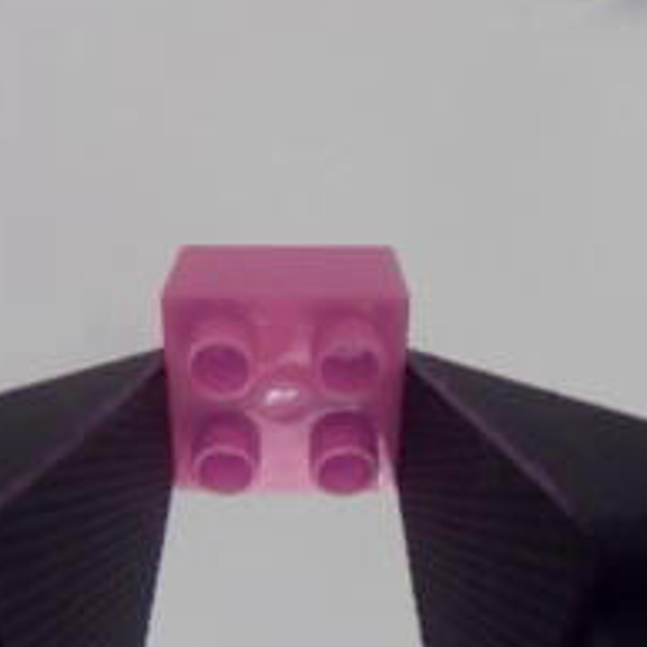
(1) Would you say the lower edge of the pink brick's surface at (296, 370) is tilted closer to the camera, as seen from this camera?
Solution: no
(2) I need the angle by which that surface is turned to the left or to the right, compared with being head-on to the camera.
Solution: to the right by 1 deg
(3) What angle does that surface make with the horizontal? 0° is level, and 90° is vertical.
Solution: 24 deg
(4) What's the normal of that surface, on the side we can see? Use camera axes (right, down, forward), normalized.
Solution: (0.05, 0.33, -0.94)
